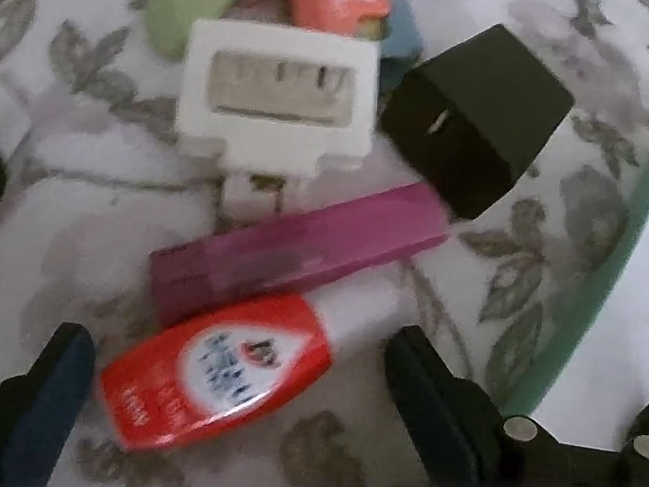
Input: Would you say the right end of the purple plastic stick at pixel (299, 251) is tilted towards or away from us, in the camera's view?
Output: Away
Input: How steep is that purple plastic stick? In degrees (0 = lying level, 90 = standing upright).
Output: 1 degree
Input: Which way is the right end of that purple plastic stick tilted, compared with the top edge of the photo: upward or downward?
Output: Up
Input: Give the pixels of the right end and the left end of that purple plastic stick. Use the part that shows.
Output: (446, 208) and (151, 289)
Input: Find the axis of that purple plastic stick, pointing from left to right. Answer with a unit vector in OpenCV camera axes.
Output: [0.93, -0.26, 0.27]
